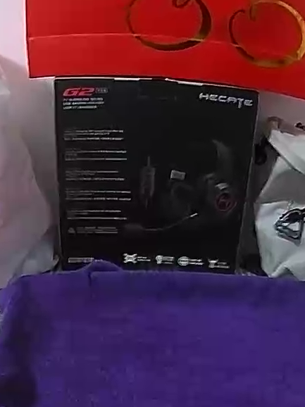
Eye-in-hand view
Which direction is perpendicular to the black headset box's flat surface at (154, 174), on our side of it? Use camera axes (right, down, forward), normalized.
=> [0.06, 0.29, -0.95]
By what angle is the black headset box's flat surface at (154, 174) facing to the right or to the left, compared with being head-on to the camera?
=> Right by 4°
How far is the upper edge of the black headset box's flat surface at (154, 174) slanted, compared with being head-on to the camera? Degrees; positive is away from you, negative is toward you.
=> -13
